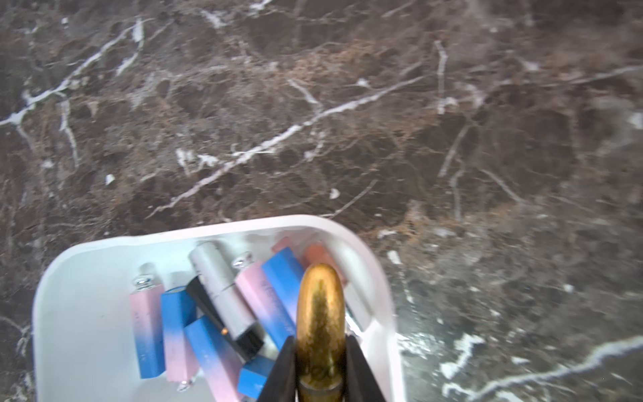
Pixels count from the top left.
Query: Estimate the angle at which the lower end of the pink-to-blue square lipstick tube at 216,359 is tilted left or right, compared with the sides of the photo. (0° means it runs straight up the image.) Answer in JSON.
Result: {"direction": "right", "degrees": 29}
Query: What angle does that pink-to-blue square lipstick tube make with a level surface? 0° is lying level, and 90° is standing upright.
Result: 0 degrees
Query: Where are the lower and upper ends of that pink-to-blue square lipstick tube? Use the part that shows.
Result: 240,401 and 194,320
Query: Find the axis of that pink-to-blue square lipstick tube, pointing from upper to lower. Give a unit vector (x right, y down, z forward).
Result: [0.58, 0.81, -0.11]
